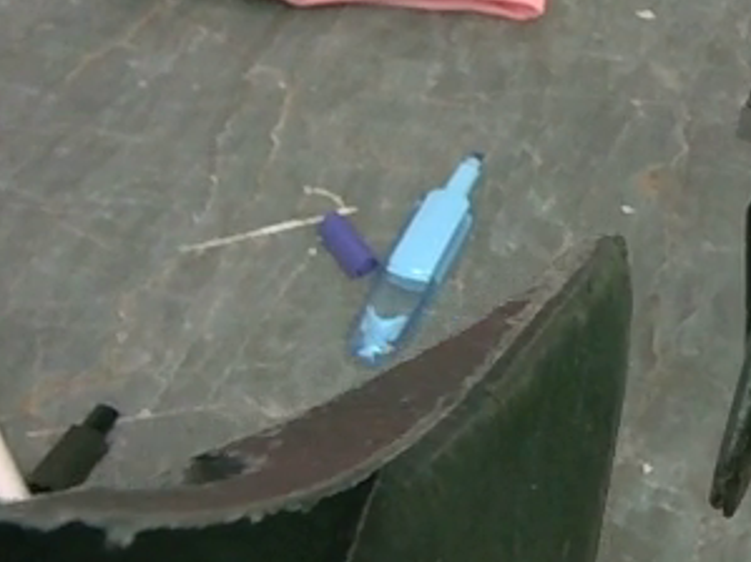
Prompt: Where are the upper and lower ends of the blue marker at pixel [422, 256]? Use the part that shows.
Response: [479, 155] and [362, 362]

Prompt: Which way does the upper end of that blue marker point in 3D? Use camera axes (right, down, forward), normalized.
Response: [0.42, -0.79, 0.46]

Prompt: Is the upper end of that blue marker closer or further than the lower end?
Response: Further

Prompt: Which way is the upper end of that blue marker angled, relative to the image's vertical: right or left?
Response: Right

